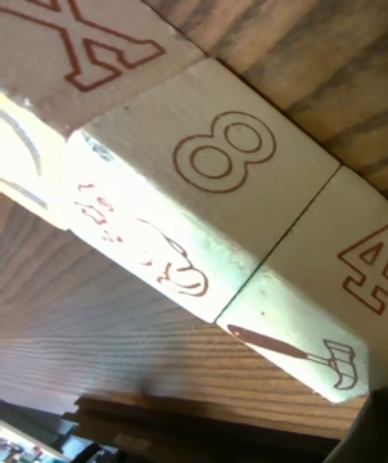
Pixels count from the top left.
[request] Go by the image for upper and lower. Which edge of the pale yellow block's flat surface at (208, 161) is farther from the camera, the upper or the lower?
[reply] upper
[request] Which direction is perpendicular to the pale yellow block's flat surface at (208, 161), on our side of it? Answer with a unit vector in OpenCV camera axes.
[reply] [0.10, -0.36, -0.93]
